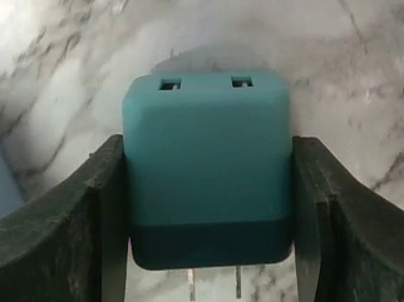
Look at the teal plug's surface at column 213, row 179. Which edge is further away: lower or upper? The lower edge.
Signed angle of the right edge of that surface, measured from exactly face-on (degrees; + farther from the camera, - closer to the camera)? 3
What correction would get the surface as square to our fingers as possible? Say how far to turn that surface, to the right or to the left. Turn it 7 degrees to the left.
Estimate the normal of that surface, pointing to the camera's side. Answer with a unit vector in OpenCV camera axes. x=0.02, y=0.23, z=-0.97
